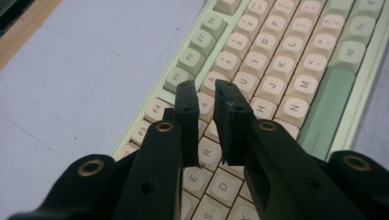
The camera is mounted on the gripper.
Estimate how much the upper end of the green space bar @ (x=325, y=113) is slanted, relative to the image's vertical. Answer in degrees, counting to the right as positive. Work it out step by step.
Ends: upper (x=343, y=69); lower (x=309, y=154)
Result: 22
